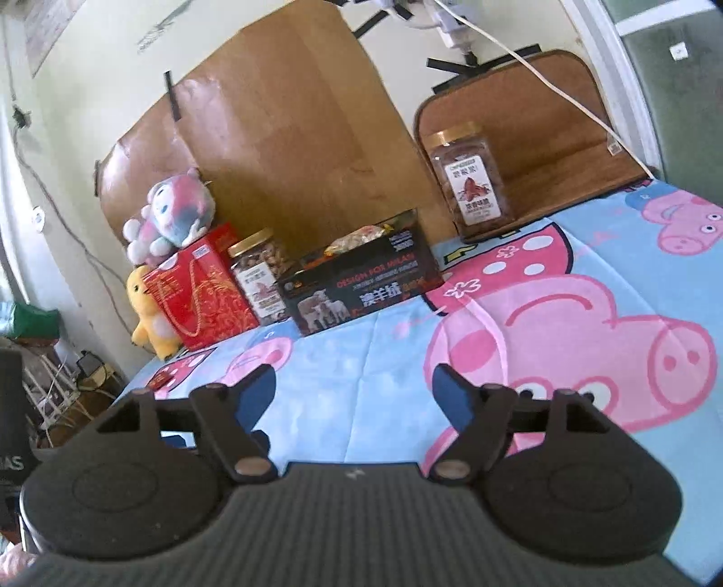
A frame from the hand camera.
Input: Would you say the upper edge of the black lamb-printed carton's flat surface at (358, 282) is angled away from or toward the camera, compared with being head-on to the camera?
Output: toward
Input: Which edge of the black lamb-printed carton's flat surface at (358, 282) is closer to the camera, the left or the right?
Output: right
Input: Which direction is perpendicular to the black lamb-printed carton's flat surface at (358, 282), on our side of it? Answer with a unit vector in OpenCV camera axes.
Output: [-0.14, 0.37, -0.92]
